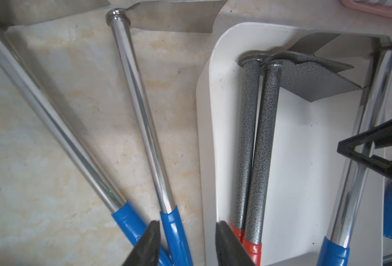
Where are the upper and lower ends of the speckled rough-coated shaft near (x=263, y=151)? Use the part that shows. (x=274, y=60) and (x=251, y=242)
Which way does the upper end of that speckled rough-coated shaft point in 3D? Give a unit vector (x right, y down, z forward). (0.14, -0.99, 0.06)
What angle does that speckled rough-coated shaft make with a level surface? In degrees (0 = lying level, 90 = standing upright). 1°
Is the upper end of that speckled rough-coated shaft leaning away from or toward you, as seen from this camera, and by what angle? 1° away
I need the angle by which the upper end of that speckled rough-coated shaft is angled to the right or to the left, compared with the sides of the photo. 7° right
